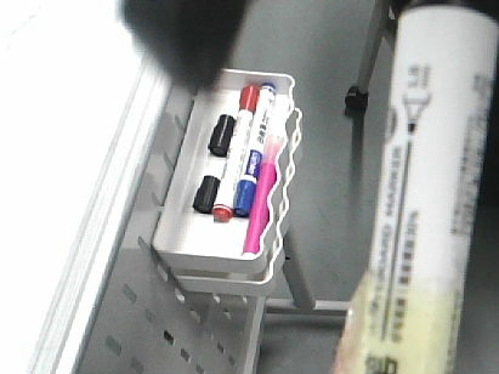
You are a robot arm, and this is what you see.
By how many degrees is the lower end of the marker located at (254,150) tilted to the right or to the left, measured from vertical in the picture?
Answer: To the left by 13 degrees
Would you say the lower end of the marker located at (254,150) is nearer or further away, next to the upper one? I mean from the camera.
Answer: Nearer
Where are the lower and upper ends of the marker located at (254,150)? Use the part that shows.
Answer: (240,216) and (269,83)
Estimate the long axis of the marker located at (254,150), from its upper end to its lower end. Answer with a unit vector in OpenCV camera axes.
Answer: x=-0.18, y=0.78, z=-0.59
